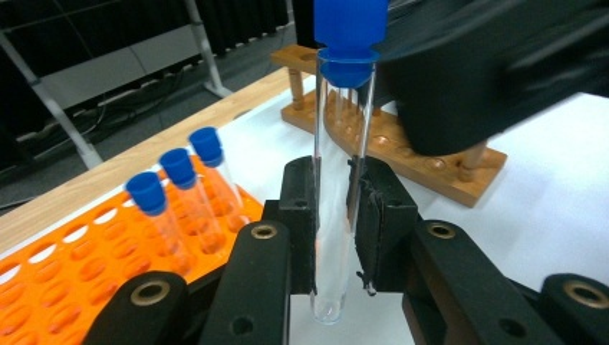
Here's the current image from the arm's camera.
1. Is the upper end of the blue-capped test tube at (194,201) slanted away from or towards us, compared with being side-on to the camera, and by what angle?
towards by 42 degrees
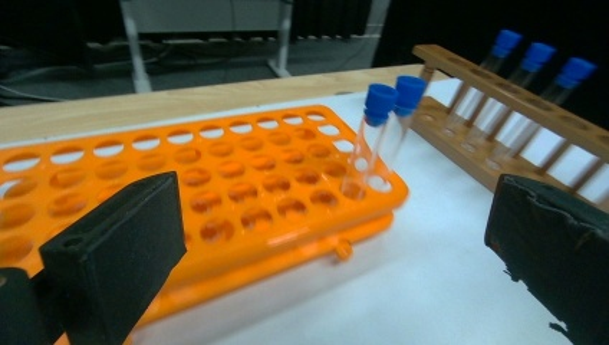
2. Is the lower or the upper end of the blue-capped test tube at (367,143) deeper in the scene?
lower
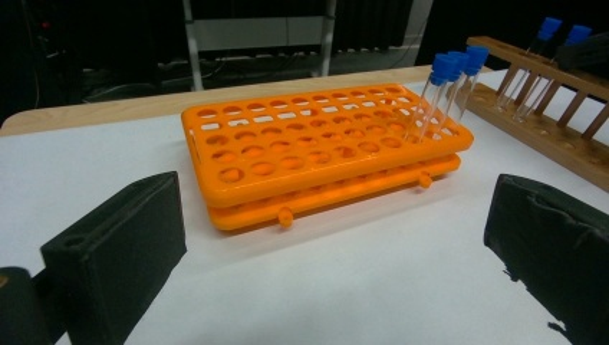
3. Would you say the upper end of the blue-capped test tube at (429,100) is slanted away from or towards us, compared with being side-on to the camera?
towards
